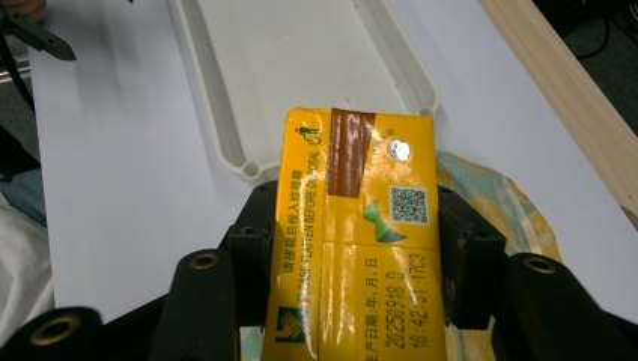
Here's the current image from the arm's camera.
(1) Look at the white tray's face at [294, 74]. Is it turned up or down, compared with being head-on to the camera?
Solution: up
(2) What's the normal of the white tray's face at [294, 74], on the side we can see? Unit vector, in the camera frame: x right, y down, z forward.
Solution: x=0.02, y=-0.37, z=-0.93
